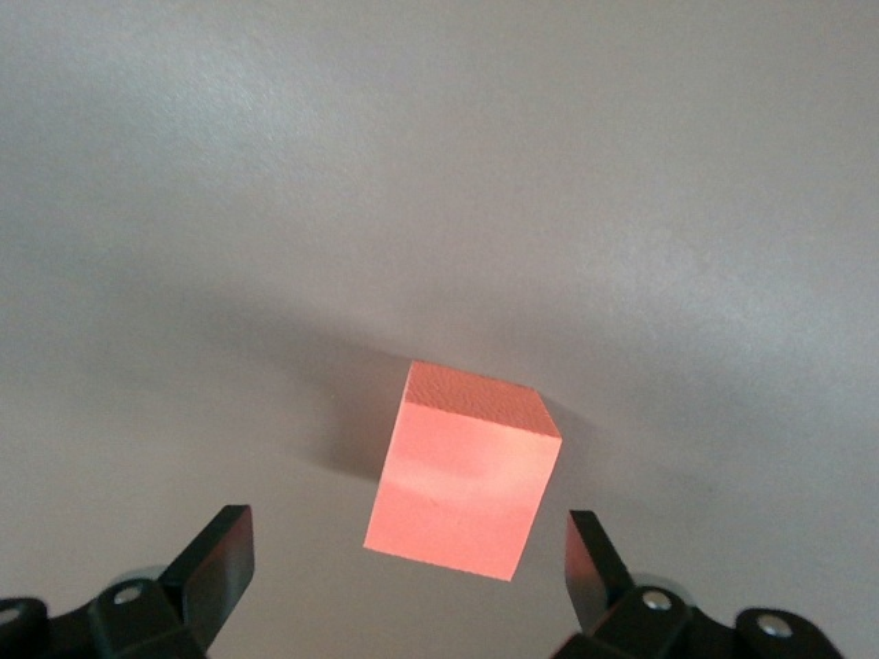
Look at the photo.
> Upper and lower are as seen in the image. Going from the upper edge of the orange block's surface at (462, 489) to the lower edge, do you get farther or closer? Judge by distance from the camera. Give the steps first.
Normal (right, down, forward): x=0.02, y=0.18, z=-0.98
Result: Farther
